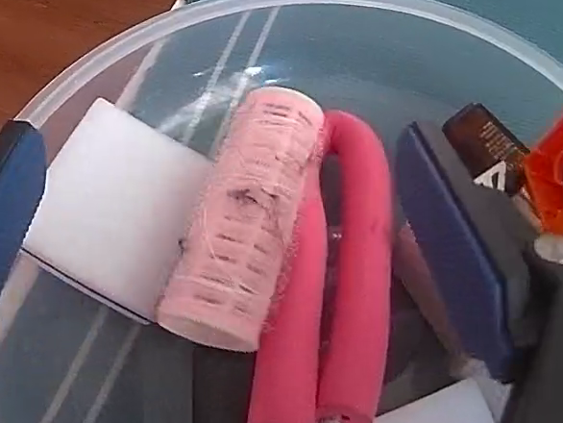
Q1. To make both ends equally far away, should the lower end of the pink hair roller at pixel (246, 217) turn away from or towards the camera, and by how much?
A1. Turn it away from the camera by 21 degrees

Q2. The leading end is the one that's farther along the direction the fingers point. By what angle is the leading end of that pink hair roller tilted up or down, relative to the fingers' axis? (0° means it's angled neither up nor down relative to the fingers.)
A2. Up by 32 degrees

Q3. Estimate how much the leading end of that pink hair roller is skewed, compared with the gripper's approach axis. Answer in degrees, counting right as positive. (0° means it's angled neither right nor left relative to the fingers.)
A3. 19

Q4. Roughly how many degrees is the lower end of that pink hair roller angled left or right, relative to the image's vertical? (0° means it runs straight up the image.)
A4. Left by 17 degrees

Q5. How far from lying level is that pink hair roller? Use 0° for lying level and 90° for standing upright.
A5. 4 degrees

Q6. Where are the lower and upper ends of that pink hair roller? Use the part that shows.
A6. (206, 345) and (283, 87)

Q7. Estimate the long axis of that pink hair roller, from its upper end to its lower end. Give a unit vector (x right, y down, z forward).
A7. x=-0.23, y=0.90, z=-0.36

